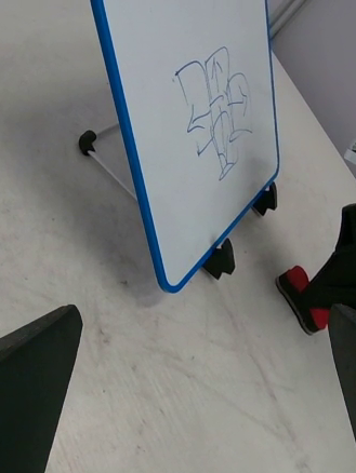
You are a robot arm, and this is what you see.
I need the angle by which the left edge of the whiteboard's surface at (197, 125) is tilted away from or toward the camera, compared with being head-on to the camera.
Toward by 64°
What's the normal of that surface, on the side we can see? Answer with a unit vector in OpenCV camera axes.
[0.87, 0.04, -0.49]
